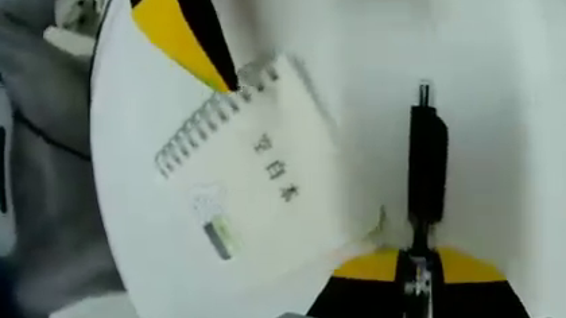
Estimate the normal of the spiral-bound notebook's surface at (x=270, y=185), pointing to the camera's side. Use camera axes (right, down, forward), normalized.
(-0.45, 0.13, -0.88)
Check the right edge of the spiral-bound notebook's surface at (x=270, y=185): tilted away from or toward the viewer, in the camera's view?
toward
